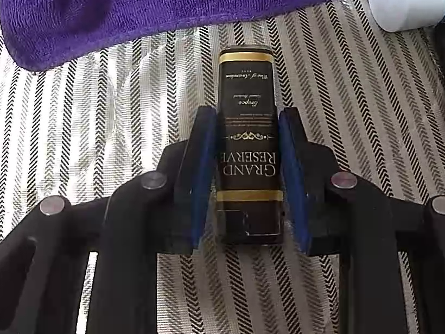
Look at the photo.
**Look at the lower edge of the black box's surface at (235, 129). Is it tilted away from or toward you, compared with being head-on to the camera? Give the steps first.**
Normal (right, down, forward): x=-0.08, y=-0.20, z=-0.98
Result: toward me

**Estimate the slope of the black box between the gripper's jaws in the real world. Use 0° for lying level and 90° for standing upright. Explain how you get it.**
Ends: upper (246, 47); lower (250, 245)
Axis, lower to upper (right, down, forward): x=0.01, y=-0.98, z=0.18
Up: x=-0.03, y=-0.20, z=-0.98
Result: 1°

